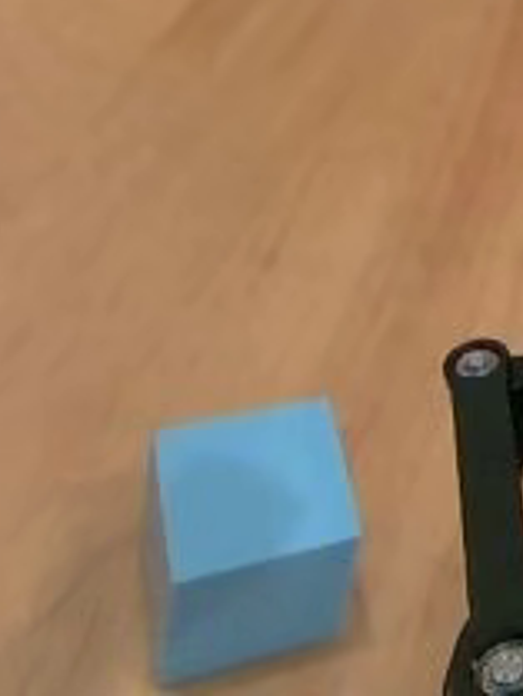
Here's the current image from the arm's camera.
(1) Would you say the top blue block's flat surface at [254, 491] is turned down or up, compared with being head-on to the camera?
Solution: up
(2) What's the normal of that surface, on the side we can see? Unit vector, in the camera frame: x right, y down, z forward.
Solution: x=0.06, y=-0.64, z=-0.77
